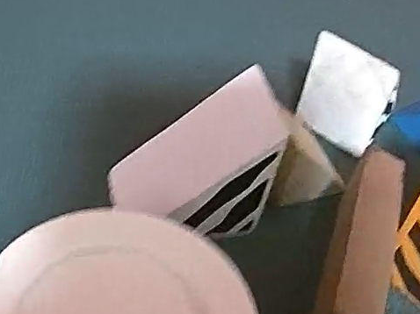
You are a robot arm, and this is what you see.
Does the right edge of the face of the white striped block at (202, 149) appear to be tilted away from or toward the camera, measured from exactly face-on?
Toward the camera
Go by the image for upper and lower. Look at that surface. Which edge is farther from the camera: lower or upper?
The upper edge
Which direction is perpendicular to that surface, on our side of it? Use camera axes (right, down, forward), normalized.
[-0.53, -0.43, -0.73]
